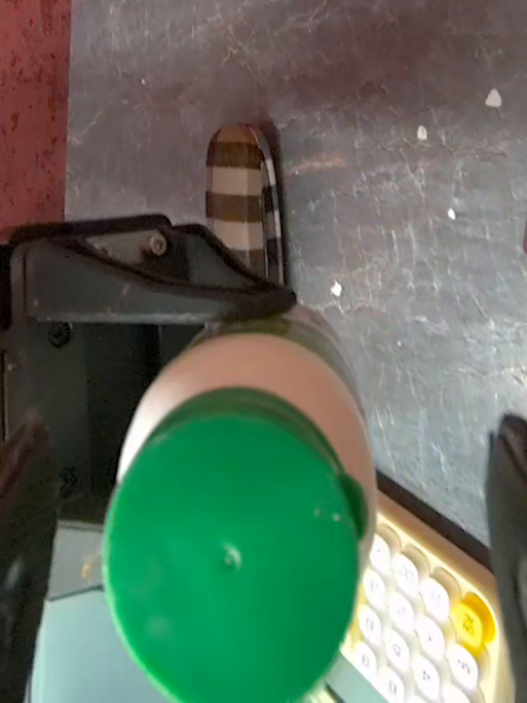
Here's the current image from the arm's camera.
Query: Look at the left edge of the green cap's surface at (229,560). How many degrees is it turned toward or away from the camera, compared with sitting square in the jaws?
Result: 3 deg away from the camera
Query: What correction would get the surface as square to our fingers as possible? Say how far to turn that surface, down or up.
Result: turn it 42 deg down
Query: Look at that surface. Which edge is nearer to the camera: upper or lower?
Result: the upper edge
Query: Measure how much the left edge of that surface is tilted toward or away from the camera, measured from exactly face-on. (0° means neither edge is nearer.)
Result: 5 deg away from the camera
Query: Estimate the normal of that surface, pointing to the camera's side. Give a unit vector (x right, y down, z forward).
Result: (-0.04, 0.10, -0.99)
